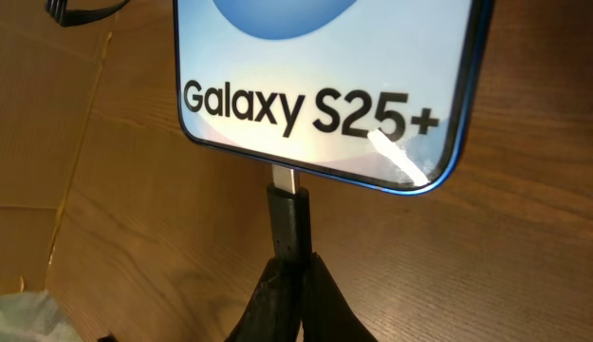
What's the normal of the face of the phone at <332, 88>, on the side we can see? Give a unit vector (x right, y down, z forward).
x=-0.45, y=0.18, z=-0.88
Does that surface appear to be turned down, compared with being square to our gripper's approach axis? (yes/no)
no
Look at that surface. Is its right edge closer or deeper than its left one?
closer
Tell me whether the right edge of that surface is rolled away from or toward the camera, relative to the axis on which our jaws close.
toward
